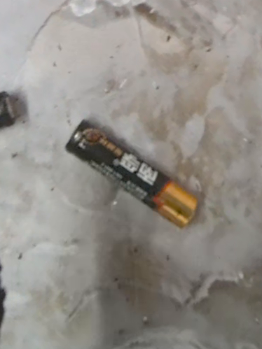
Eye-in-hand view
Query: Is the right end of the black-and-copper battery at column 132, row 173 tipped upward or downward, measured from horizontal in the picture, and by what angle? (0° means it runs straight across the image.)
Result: Downward by 36°
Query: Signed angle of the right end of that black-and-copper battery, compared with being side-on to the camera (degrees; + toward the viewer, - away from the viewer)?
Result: -8
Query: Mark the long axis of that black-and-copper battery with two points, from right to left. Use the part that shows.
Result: column 192, row 217 and column 74, row 131
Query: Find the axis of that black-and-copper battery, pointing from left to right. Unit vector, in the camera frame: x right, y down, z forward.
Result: [0.83, 0.54, 0.13]
